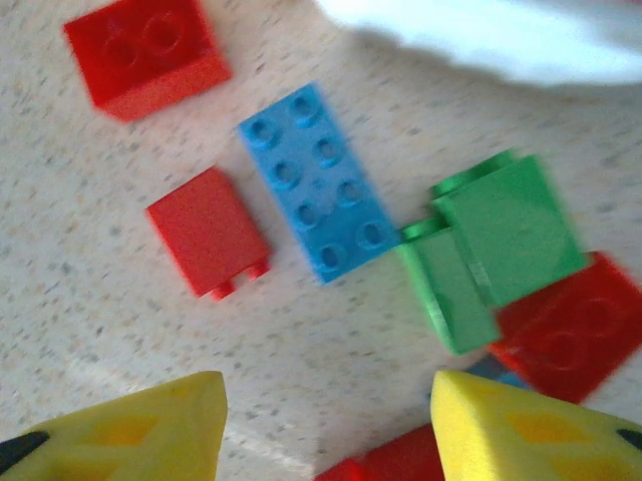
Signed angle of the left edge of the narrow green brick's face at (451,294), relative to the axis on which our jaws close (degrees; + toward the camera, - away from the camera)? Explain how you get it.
Normal (right, down, forward): [-0.07, 0.03, -1.00]
Line between the fingertips: [1.00, -0.01, -0.01]
Result: -3

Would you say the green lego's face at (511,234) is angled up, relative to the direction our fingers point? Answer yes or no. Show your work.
Normal (right, down, forward): [-0.05, 0.01, -1.00]
Fingers: [0.01, -0.43, 0.90]
Result: Yes

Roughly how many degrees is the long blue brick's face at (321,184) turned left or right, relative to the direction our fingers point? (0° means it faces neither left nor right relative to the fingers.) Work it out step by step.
Normal (right, down, forward): [-0.05, 0.00, -1.00]
Fingers: [0.01, -0.43, 0.90]
Result: Left by 2 degrees

